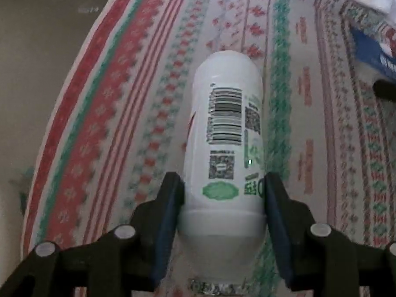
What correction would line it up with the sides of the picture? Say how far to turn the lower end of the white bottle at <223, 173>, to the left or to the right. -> Turn it 2° right.
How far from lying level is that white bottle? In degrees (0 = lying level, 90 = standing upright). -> 0°.
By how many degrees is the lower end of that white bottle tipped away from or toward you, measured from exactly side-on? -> 22° toward.
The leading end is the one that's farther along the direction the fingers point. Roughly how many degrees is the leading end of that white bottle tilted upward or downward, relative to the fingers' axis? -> 45° up.
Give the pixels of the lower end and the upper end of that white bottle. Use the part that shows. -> <220, 294> and <226, 50>
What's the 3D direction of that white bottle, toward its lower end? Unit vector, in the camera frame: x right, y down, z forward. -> (-0.07, 0.92, -0.38)
